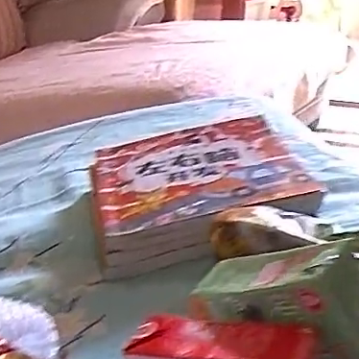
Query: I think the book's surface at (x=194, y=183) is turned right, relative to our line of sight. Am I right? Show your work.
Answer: Normal (right, down, forward): [-0.09, -0.92, -0.39]
Result: no
